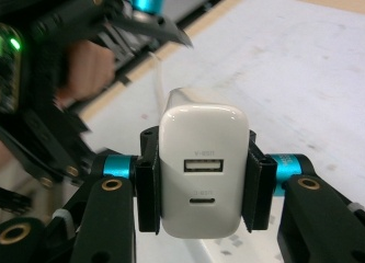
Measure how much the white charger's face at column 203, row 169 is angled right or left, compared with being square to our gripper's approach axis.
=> Left by 1°.
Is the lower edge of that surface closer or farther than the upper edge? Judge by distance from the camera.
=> Farther.
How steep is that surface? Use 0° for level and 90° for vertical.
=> 58°.
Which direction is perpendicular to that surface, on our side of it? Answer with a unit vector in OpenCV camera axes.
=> [0.03, 0.24, -0.97]
